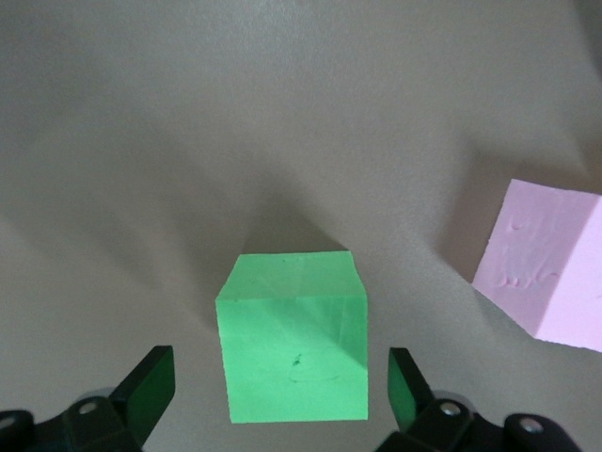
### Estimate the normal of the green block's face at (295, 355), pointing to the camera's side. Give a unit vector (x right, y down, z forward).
[-0.01, 0.21, -0.98]

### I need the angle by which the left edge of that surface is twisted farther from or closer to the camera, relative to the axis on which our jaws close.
0°

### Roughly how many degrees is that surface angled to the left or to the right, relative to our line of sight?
To the left by 1°

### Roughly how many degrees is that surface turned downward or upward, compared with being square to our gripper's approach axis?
Downward by 7°

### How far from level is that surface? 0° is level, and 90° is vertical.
2°

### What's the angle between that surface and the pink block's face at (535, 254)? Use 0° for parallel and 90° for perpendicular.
88°

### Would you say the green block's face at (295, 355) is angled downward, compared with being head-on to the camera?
Yes

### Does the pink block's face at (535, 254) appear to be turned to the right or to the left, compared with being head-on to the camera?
To the left

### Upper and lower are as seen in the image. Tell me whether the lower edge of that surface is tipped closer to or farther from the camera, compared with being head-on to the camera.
Closer to the camera

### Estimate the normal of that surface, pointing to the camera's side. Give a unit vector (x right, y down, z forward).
[-0.96, -0.25, -0.08]

